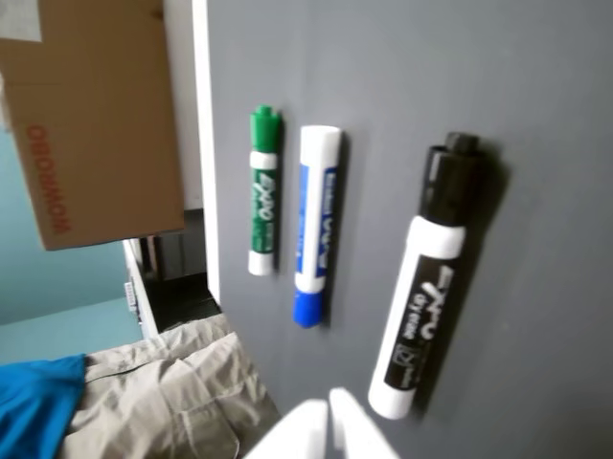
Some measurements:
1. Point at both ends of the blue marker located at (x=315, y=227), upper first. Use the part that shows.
(x=323, y=126) and (x=307, y=327)
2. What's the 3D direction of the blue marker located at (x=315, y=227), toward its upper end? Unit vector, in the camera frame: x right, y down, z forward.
x=0.06, y=-0.91, z=-0.40
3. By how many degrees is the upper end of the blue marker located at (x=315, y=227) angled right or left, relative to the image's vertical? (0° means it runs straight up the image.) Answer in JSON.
{"direction": "right", "degrees": 5}
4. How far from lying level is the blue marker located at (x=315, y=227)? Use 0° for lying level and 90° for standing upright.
0°
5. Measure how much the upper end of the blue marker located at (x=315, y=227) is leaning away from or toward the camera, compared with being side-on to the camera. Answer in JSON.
{"direction": "toward", "degrees": 26}
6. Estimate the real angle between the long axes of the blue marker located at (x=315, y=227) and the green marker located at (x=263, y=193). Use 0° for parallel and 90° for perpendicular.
0°
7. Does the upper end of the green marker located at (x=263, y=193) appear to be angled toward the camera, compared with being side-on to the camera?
yep
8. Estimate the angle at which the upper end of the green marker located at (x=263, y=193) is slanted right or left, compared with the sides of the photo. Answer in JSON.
{"direction": "none", "degrees": 0}
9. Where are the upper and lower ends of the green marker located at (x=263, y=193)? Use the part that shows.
(x=264, y=106) and (x=263, y=275)
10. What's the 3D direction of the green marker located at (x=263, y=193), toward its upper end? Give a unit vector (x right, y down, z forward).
x=0.06, y=-0.91, z=-0.41
